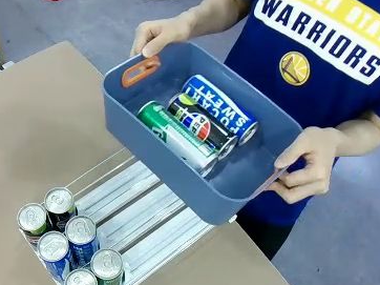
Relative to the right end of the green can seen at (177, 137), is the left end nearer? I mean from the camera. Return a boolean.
False

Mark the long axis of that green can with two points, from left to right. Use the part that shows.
(142, 106) and (212, 169)

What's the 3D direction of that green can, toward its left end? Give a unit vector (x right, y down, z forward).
x=-0.70, y=-0.63, z=0.34

